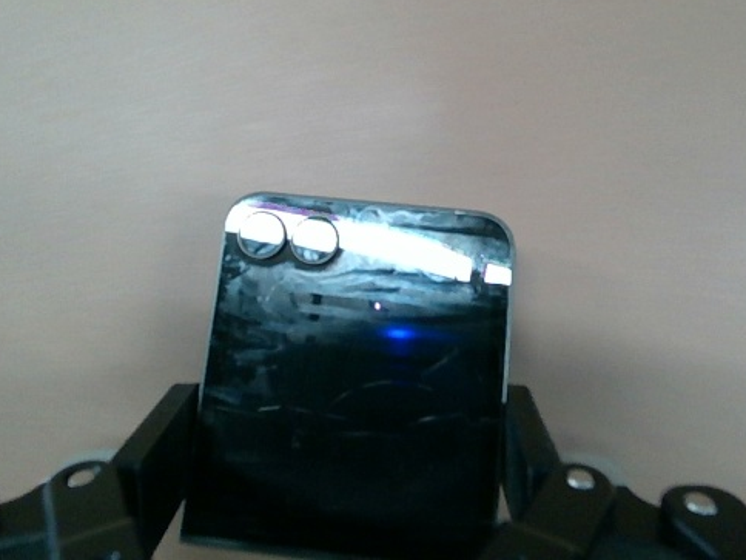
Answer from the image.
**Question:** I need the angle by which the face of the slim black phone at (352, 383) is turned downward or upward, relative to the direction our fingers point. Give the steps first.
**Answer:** Normal (right, down, forward): [-0.08, -0.04, -1.00]
Fingers: [0.02, -0.26, 0.97]
Result: 17 degrees up

